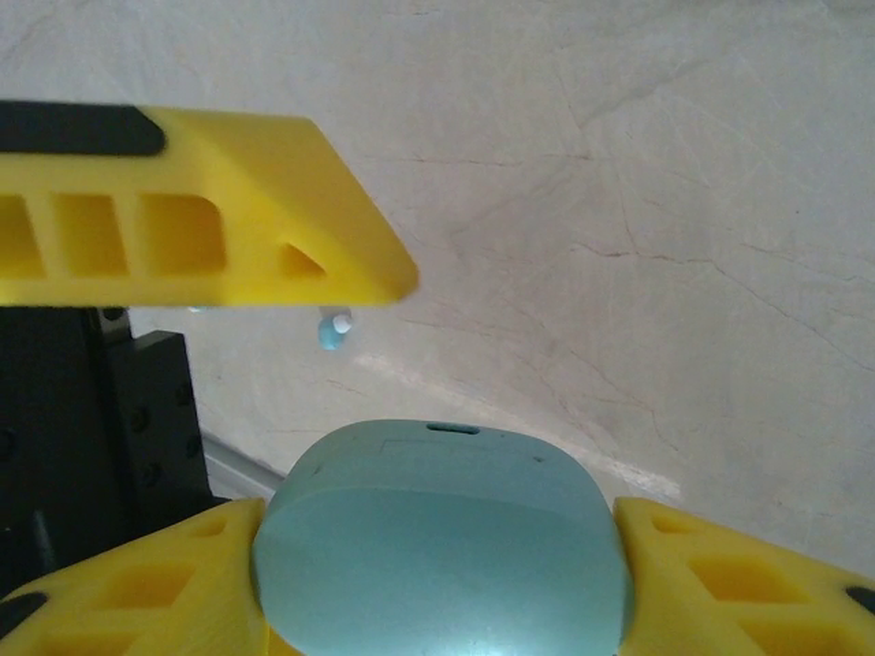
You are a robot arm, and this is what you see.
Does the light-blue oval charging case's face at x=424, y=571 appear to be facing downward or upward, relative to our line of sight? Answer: Down
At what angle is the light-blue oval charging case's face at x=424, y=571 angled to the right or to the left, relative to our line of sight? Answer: 6 degrees left
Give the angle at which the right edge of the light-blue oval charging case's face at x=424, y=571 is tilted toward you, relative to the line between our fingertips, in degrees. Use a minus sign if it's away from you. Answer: 4
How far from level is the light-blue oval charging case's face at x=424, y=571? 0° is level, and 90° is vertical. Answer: 19 degrees
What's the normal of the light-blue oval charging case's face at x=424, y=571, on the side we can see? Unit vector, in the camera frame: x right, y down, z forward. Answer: x=-0.06, y=0.27, z=-0.96
